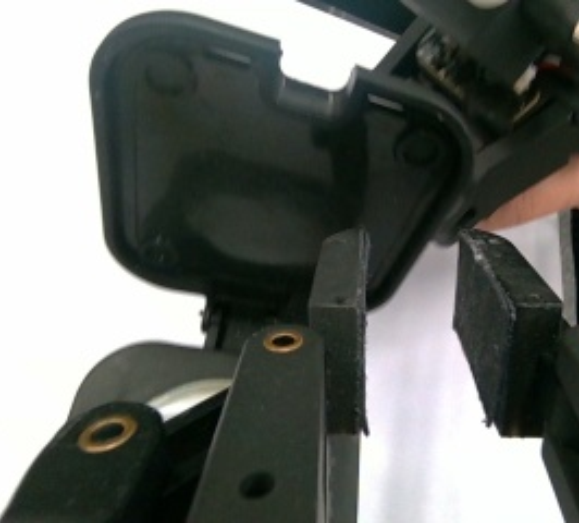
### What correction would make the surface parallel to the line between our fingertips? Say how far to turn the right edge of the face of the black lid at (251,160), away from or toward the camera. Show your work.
Normal (right, down, forward): x=-0.12, y=0.74, z=-0.66
Line between the fingertips: x=0.99, y=0.00, z=-0.16
Result: turn it away from the camera by 1°

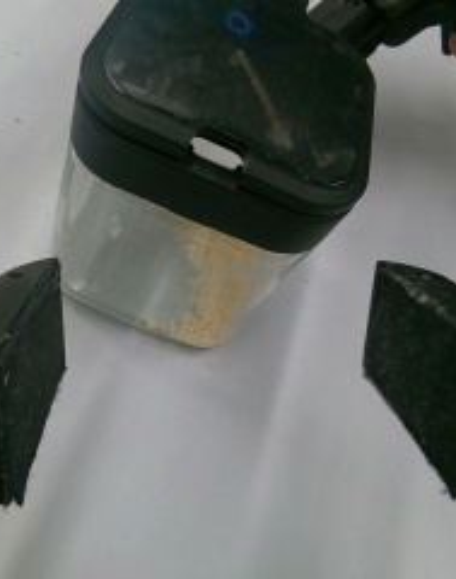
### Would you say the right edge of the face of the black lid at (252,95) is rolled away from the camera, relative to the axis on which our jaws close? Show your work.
Normal (right, down, forward): x=0.36, y=-0.46, z=-0.81
Line between the fingertips: x=0.99, y=0.00, z=0.12
Result: yes

